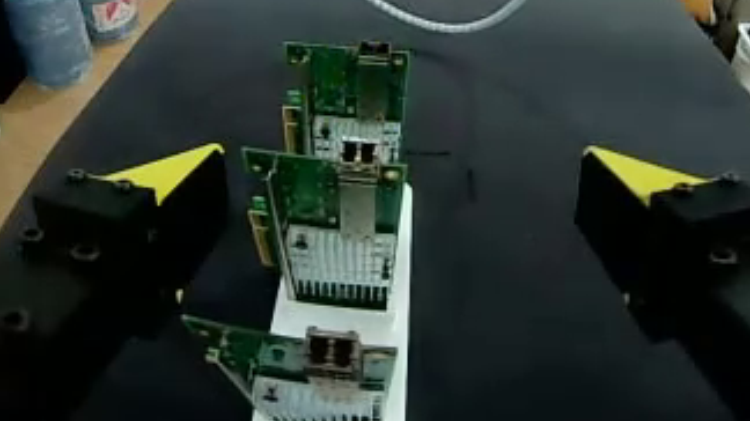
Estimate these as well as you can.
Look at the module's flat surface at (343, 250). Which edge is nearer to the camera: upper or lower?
upper
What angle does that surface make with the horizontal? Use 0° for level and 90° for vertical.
90°
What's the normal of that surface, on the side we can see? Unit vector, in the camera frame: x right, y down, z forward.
[-0.04, 0.80, -0.59]
